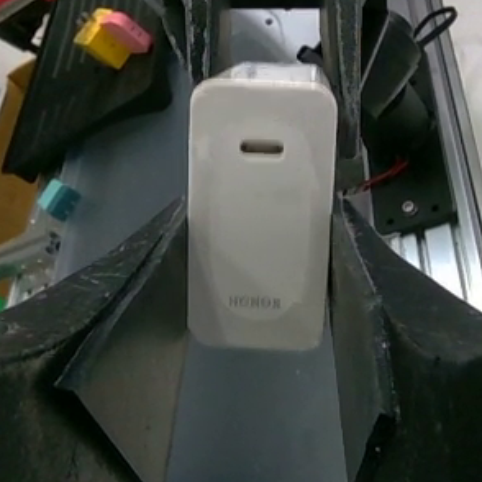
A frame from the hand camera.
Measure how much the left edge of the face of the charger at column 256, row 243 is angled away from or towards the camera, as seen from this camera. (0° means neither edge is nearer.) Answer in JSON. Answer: {"direction": "away", "degrees": 6}
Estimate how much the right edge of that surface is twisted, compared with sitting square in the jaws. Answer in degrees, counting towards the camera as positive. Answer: 3
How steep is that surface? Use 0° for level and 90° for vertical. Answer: 52 deg
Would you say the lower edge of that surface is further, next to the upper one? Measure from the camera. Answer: yes
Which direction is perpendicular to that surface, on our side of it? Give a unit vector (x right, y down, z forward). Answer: (-0.13, 0.29, -0.95)
